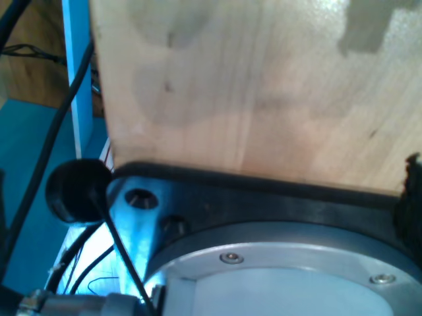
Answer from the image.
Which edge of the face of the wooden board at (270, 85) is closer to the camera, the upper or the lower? Upper
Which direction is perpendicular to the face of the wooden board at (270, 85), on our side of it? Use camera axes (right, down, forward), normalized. x=-0.09, y=0.72, z=-0.68
